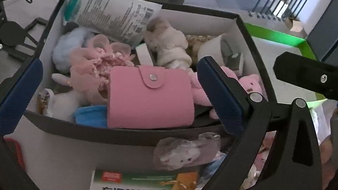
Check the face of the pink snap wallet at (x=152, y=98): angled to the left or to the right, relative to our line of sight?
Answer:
To the right.
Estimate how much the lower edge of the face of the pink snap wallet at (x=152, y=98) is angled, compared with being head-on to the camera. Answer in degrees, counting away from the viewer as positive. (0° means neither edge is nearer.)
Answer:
-15
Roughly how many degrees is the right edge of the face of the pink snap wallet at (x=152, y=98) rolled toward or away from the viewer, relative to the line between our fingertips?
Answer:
11 degrees away from the viewer.
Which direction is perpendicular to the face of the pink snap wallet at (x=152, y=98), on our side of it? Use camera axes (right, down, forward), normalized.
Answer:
(0.42, -0.27, -0.87)
